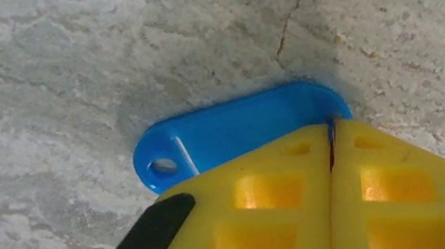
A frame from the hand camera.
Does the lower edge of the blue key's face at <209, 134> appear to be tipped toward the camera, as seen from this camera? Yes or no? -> No.
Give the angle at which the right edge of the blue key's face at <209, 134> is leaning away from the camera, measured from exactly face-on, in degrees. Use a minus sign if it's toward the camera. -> -12
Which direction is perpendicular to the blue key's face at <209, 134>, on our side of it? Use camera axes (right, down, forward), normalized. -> [-0.15, 0.57, -0.81]
